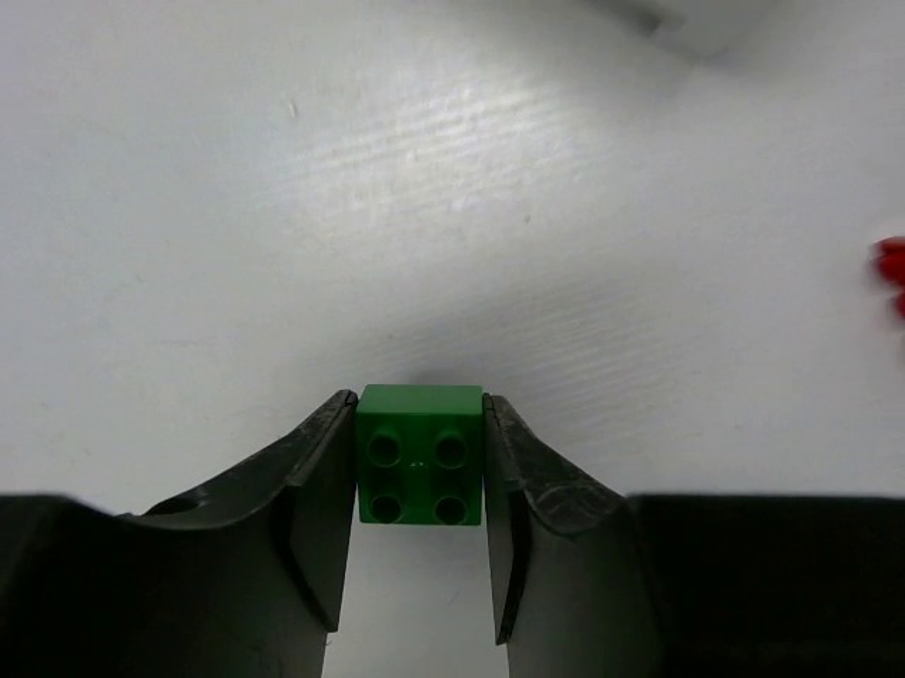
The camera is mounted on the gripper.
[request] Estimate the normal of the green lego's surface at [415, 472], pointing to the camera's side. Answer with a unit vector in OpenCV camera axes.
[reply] (-0.02, 0.24, -0.97)
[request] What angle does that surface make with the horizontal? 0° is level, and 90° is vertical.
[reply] 3 degrees
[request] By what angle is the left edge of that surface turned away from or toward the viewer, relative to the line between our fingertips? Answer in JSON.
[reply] {"direction": "away", "degrees": 2}
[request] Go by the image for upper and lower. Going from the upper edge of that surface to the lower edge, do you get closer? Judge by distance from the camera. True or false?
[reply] false
